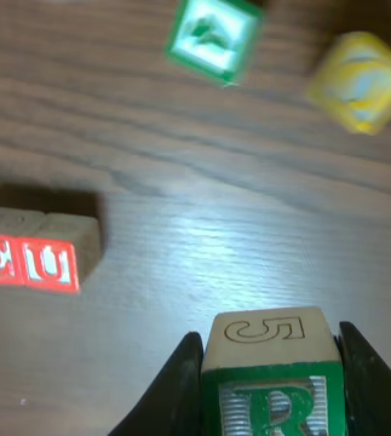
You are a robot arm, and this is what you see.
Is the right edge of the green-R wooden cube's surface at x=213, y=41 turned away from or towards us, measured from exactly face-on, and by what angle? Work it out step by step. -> Normal (right, down, forward): (-0.21, 0.42, -0.88)
Result: Towards by 10 deg
